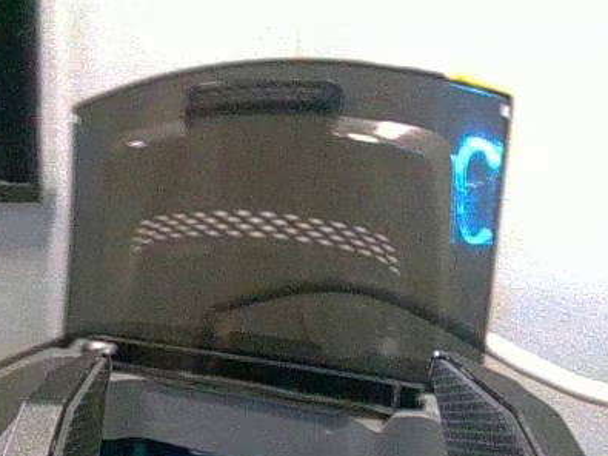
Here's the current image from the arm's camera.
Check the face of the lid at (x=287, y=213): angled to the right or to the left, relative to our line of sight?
Left
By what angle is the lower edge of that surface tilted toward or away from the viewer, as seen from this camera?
Away by 3°
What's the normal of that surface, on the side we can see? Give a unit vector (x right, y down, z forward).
x=-0.29, y=0.06, z=-0.96
